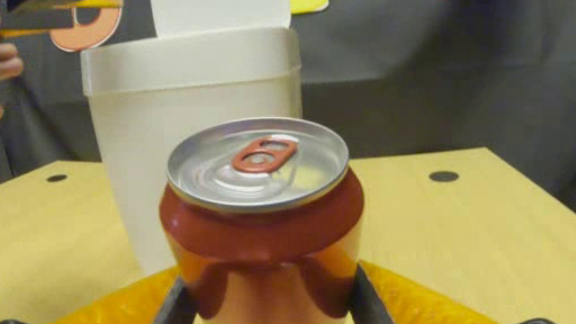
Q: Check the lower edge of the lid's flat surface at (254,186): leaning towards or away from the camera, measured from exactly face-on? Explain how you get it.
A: Normal (right, down, forward): x=-0.03, y=-0.80, z=-0.60
Result: towards
